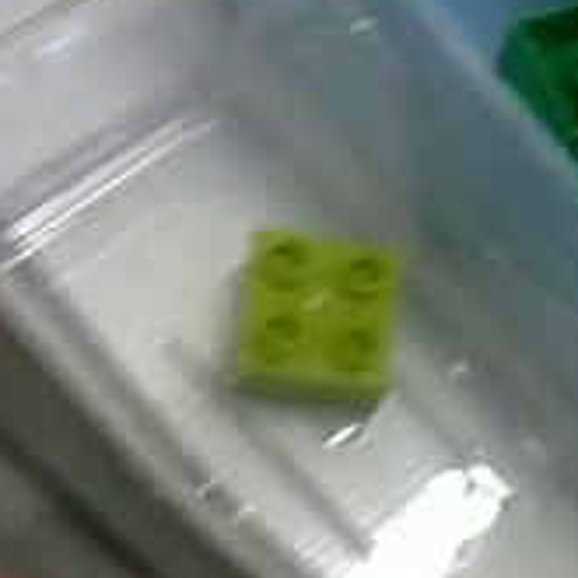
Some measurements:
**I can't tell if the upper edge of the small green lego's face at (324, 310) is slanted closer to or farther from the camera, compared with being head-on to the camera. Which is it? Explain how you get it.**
Normal (right, down, forward): (0.09, -0.28, -0.96)
Result: farther

